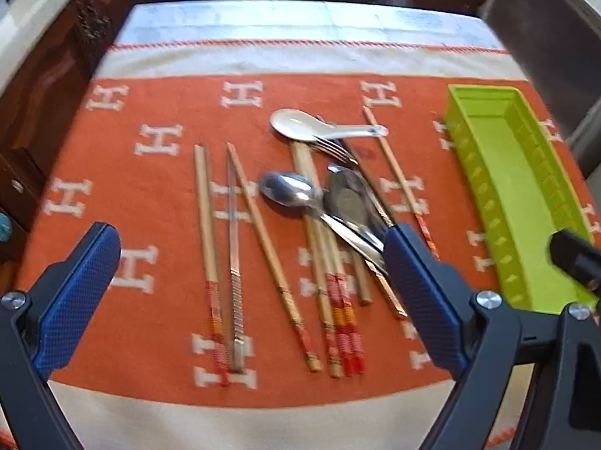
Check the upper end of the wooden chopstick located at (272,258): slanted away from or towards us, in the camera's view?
Away from us.

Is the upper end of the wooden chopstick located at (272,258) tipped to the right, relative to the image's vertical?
Nope.

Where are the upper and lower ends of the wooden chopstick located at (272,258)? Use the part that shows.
(228,143) and (317,371)

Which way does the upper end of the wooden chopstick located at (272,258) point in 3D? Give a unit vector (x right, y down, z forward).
x=-0.38, y=-0.85, z=0.36

